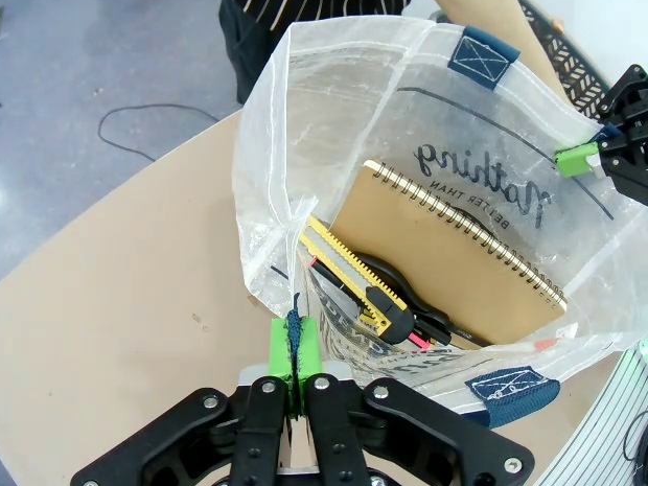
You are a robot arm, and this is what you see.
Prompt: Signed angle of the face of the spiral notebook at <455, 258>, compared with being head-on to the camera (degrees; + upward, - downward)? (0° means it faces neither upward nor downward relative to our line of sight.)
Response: -44

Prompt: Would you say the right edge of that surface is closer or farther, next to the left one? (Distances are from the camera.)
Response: closer

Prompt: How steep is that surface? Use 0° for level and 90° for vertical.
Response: 68 degrees

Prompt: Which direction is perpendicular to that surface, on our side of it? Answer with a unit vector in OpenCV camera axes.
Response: x=-0.41, y=0.66, z=-0.63

